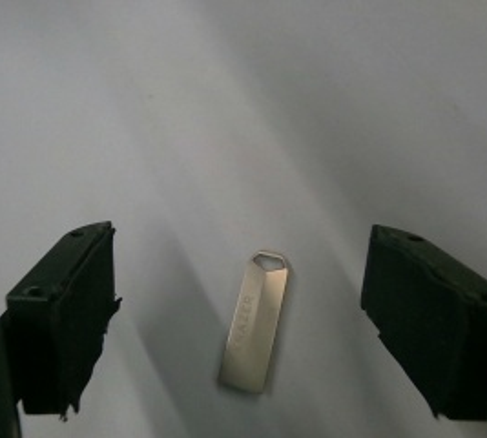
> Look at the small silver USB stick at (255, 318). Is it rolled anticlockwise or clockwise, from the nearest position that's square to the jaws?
clockwise
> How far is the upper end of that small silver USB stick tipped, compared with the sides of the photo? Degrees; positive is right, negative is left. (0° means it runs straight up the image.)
15
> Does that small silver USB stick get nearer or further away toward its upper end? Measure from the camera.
further away
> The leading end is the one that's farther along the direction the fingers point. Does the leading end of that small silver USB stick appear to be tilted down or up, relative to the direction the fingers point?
up
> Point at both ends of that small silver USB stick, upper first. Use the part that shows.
(273, 252) and (236, 389)
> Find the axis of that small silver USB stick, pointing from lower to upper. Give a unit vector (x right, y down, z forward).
x=0.27, y=-0.89, z=0.37
